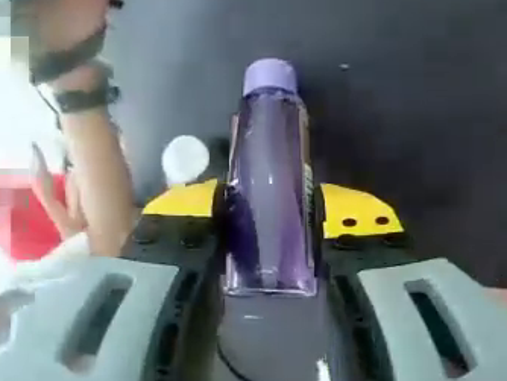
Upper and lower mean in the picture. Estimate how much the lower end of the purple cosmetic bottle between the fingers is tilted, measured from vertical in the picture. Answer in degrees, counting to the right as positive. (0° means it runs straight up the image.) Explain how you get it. Ends: lower (265, 296); upper (276, 59)
Result: -3
